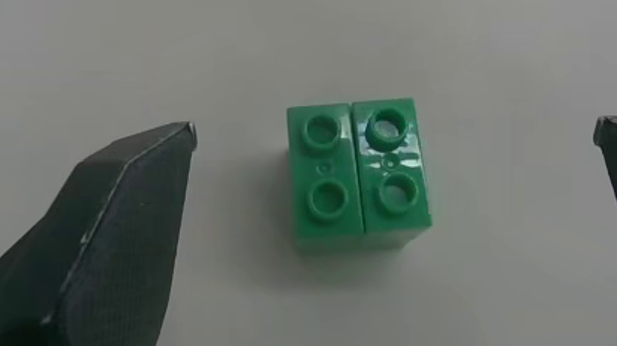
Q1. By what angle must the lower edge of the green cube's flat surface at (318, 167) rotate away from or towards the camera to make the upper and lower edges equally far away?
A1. Turn it 12 deg away from the camera.

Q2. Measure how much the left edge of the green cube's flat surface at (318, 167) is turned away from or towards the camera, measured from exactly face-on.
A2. 4 deg away.

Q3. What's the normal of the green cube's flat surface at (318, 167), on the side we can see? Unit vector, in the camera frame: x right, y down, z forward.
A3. x=-0.08, y=-0.20, z=-0.98

